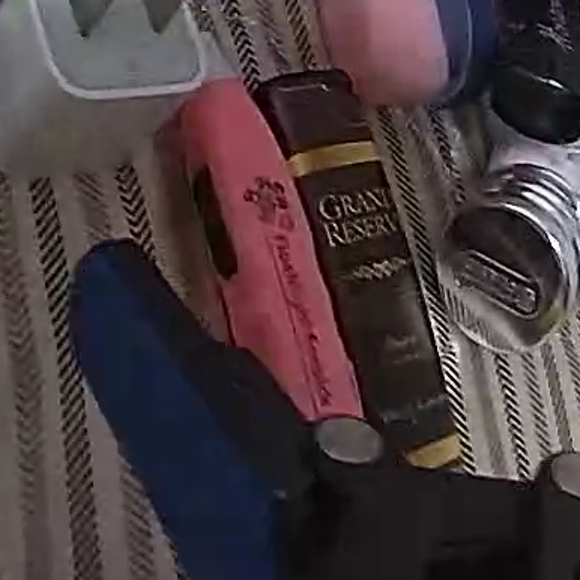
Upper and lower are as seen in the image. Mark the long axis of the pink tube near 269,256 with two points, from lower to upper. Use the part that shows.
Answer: 323,433 and 203,82
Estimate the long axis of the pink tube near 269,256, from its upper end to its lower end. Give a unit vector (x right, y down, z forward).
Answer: (0.36, 0.92, -0.14)
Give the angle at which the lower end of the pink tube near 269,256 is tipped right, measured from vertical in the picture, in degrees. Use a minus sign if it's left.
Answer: 19
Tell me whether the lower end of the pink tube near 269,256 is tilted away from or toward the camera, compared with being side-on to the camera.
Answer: toward
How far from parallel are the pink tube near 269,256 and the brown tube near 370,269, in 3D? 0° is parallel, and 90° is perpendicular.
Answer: 3°
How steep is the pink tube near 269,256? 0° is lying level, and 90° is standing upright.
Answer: 2°
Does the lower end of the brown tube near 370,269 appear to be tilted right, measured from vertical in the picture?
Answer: yes
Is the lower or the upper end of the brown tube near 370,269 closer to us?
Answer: lower
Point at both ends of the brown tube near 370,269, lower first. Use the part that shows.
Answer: 423,480 and 297,63
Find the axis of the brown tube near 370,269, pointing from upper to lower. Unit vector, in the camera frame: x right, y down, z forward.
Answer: (0.31, 0.94, -0.15)
